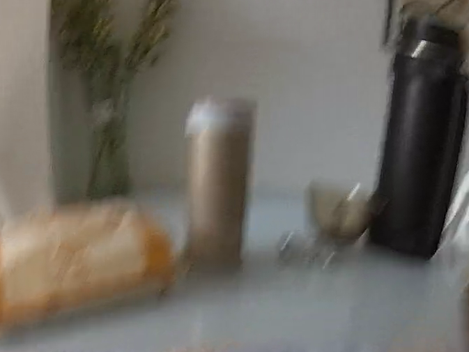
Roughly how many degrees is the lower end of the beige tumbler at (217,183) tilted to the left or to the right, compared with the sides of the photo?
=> 4° left
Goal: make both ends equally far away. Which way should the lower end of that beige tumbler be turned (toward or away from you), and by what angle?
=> turn it 10° toward me
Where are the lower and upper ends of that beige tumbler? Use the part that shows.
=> (213,270) and (223,97)
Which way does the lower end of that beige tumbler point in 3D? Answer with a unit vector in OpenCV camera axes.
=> x=-0.07, y=0.99, z=0.15
